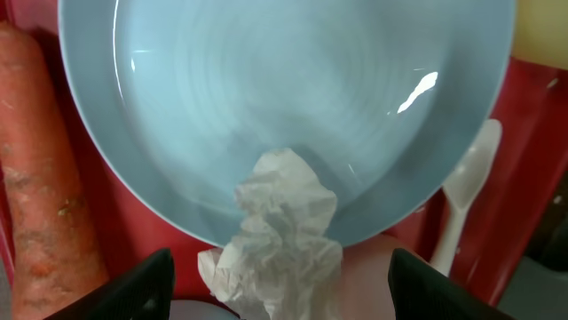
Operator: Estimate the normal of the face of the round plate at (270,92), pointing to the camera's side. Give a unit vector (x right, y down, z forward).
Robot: (0.15, 0.36, -0.92)
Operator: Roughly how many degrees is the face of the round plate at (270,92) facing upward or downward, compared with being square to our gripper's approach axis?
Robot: 4° upward
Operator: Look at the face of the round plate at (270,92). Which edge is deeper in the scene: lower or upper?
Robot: The lower edge
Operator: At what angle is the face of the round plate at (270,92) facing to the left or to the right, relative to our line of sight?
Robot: 6° to the right
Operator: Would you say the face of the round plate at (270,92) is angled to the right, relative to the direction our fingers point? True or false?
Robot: True
